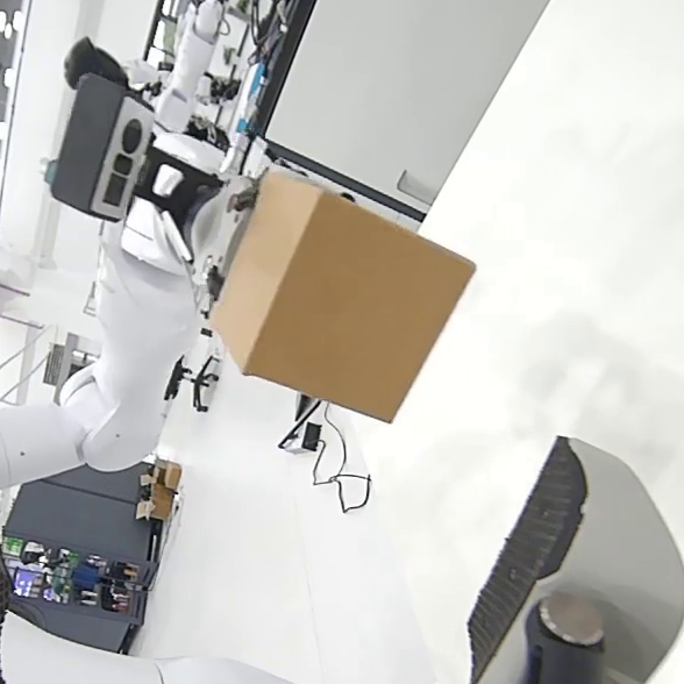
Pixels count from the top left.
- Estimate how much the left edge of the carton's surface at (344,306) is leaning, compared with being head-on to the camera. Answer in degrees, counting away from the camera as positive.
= -16
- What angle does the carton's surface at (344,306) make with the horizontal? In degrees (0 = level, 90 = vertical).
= 90°
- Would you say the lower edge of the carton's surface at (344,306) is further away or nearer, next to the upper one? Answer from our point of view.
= further away
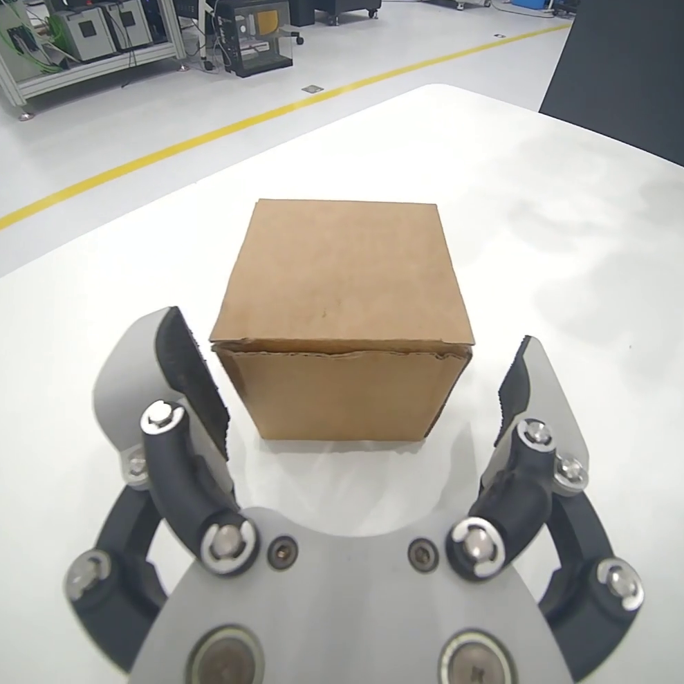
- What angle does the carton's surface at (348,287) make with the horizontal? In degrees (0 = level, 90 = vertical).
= 1°
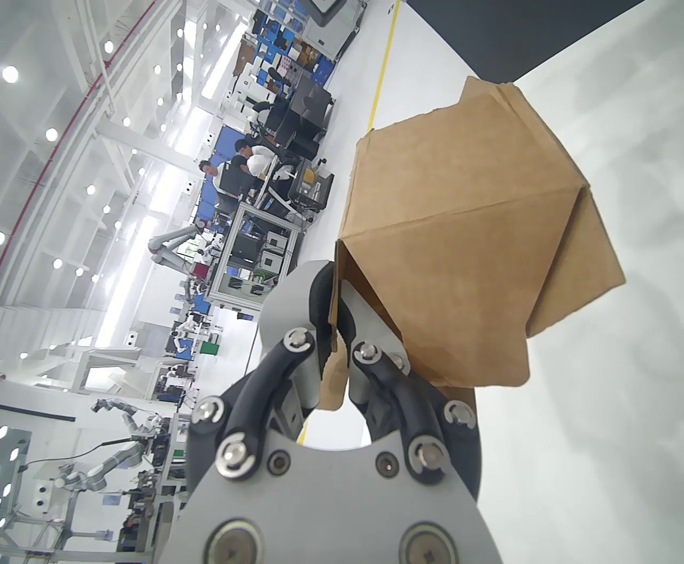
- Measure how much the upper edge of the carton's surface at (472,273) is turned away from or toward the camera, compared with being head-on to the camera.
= 16° toward
